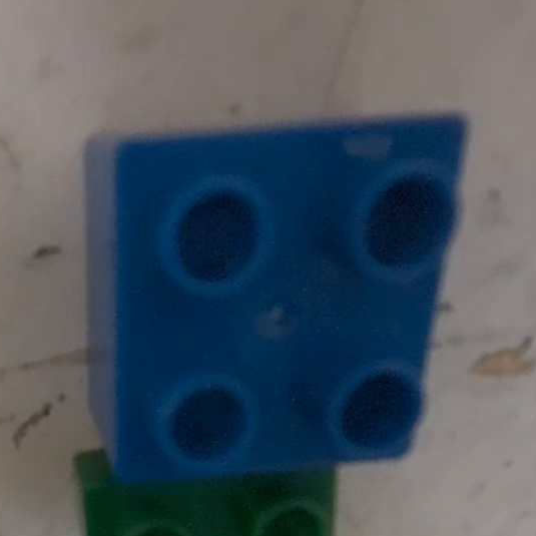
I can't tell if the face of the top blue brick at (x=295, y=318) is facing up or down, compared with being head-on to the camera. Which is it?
down
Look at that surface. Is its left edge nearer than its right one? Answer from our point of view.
yes
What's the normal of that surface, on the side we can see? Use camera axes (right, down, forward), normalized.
x=0.33, y=0.17, z=-0.93
